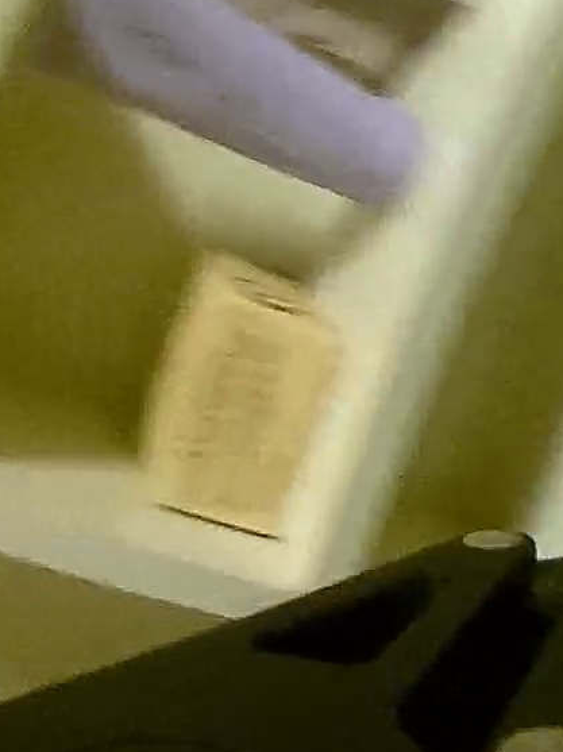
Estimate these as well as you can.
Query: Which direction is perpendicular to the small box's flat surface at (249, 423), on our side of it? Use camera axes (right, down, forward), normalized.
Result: x=0.12, y=0.28, z=-0.95
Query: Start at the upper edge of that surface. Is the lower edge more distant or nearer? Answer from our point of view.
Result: More distant
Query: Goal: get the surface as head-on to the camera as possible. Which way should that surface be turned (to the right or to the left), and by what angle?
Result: Turn it left by 6 degrees
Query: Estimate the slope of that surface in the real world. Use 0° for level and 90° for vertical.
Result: 83 degrees
